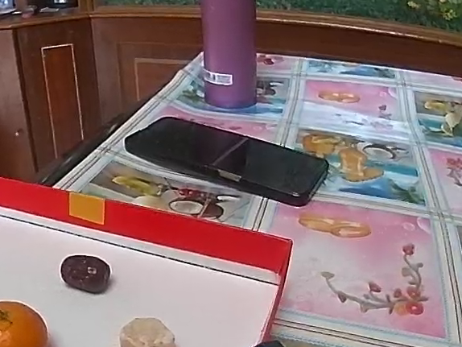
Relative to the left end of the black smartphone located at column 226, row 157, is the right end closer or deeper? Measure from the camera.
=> Closer
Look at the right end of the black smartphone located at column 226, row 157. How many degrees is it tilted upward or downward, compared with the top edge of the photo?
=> 17 deg down
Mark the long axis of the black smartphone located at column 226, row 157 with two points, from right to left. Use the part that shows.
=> column 323, row 188 and column 127, row 129
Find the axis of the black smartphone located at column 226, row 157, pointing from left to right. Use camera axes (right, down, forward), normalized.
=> x=0.90, y=0.27, z=-0.35
